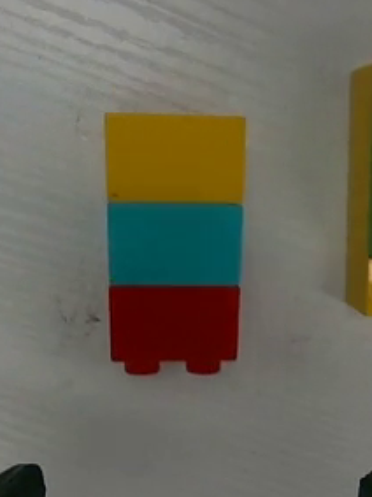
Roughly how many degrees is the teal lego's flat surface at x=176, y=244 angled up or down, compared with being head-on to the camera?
down by 6°
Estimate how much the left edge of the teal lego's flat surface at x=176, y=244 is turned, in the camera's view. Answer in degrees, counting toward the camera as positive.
3
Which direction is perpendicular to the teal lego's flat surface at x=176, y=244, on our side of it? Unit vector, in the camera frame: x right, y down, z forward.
[0.07, 0.11, -0.99]
